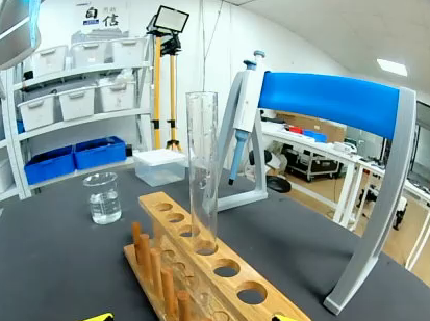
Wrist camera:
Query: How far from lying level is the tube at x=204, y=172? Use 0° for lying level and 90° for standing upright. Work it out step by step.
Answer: Ends: lower x=207, y=255; upper x=201, y=91
Axis, upper to lower (right, down, forward): [0.01, 0.96, 0.27]
Up: [0.04, -0.97, -0.24]
Result: 87°
